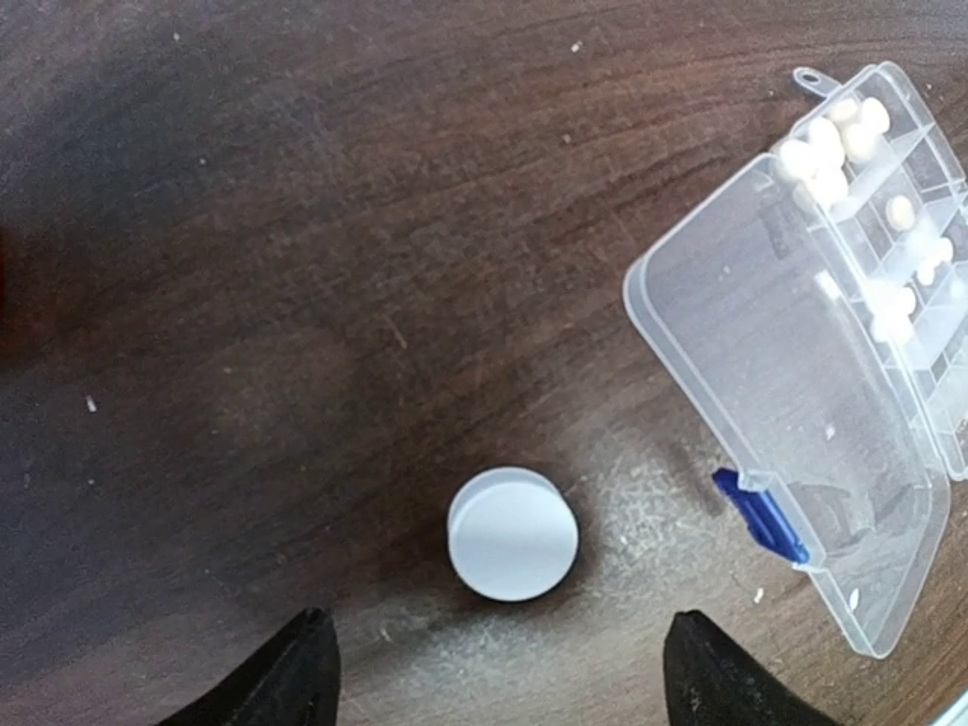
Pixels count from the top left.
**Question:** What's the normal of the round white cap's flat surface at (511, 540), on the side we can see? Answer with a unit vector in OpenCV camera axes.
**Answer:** (0.07, 0.02, -1.00)

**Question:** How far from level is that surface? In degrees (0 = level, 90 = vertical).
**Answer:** 1 degree

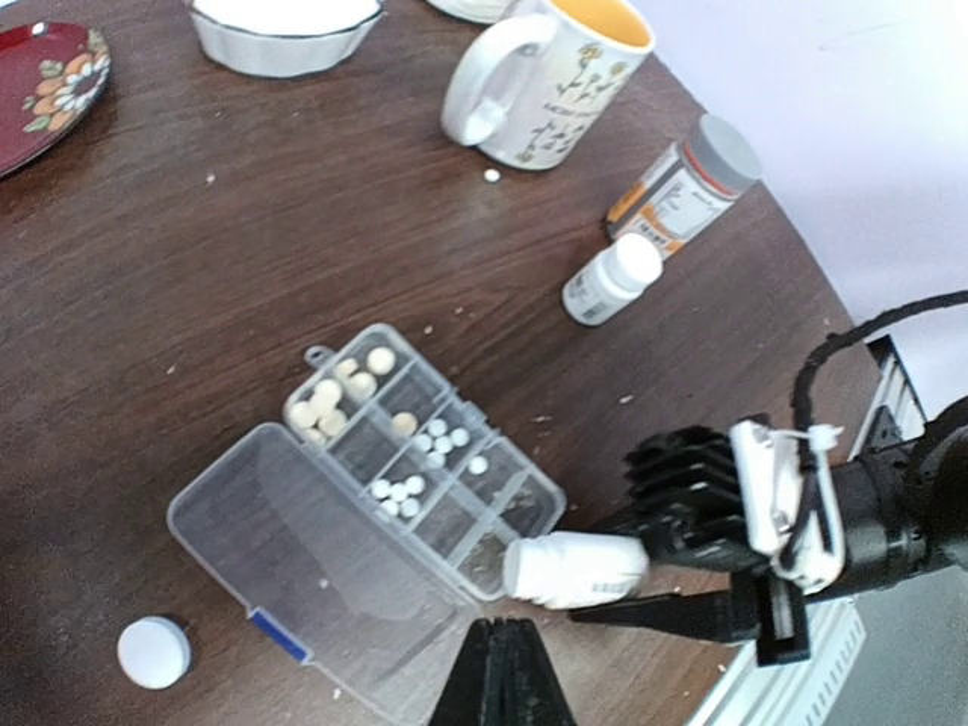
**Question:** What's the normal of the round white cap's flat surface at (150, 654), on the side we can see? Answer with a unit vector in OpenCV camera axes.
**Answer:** (0.39, -0.36, -0.85)

